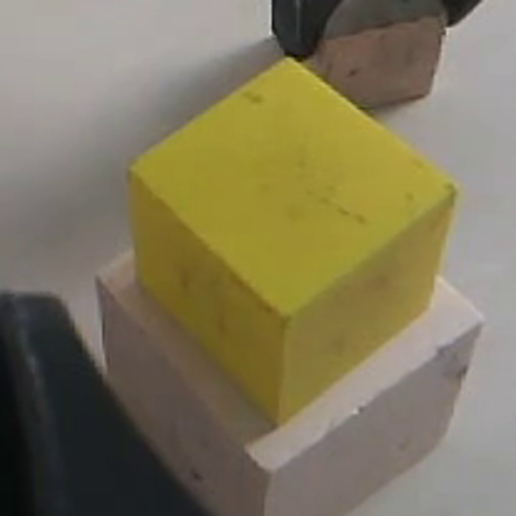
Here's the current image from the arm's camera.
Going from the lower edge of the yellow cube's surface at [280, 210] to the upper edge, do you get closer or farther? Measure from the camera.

farther

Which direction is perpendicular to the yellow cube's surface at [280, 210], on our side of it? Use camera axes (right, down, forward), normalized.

(0.04, -0.53, -0.85)

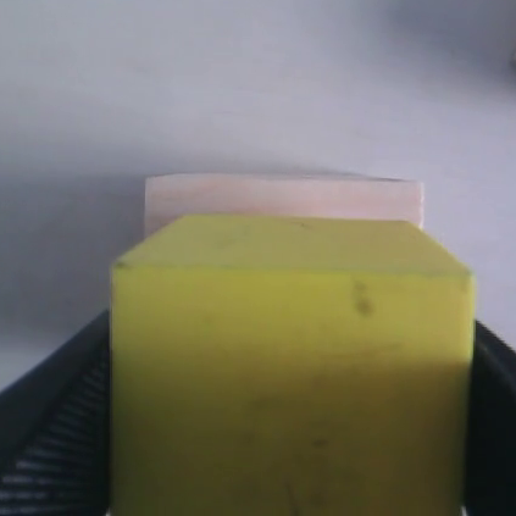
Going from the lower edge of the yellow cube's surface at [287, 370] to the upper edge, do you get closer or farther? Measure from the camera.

closer

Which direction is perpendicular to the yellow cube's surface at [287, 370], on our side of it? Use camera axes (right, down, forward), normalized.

(-0.05, 0.21, -0.98)

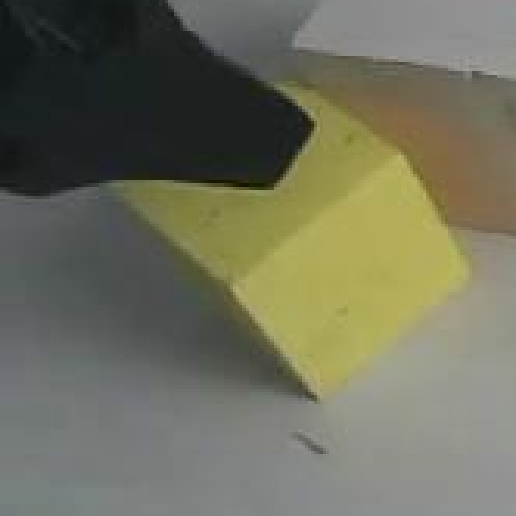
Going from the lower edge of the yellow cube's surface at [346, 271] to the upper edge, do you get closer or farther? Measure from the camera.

closer

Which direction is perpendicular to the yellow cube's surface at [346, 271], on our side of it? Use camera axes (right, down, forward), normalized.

(0.50, 0.46, -0.73)

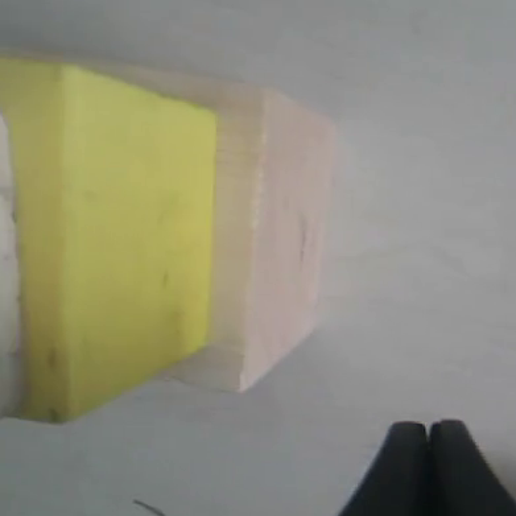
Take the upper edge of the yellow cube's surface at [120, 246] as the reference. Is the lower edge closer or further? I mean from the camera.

further

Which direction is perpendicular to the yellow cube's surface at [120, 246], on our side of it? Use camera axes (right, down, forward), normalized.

(0.93, 0.13, -0.34)

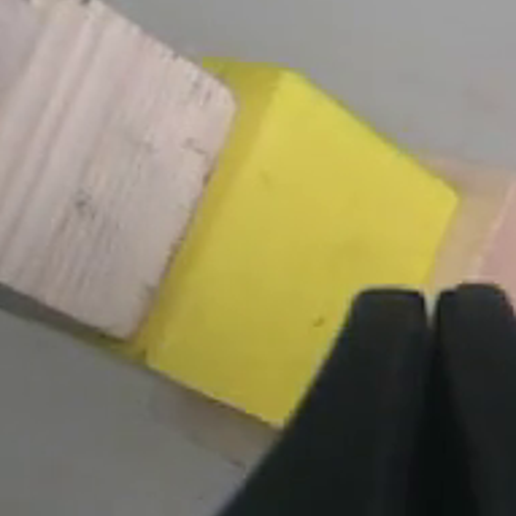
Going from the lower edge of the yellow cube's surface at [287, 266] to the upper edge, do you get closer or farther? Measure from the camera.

closer

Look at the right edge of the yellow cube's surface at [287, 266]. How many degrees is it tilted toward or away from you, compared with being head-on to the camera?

away by 39°

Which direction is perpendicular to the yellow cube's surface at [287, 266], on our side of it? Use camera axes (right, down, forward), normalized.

(0.59, 0.26, -0.76)

